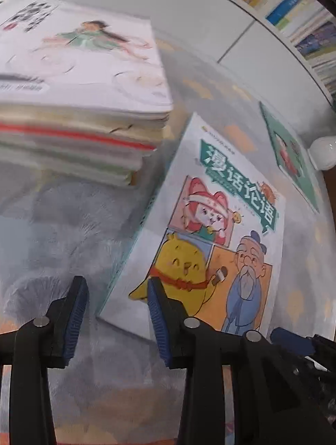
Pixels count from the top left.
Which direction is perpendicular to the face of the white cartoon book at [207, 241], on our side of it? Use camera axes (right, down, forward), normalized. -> (0.51, -0.28, -0.82)
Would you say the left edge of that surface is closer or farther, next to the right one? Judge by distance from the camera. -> Closer.
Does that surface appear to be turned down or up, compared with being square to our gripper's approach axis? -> Up.
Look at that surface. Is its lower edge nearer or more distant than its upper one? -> Nearer.
